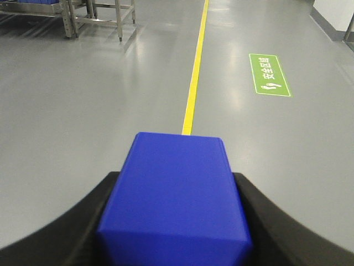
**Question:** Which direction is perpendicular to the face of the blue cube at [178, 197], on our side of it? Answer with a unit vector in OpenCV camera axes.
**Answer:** x=0.04, y=-0.87, z=-0.49

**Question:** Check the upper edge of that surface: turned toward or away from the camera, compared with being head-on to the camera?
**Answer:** Away.

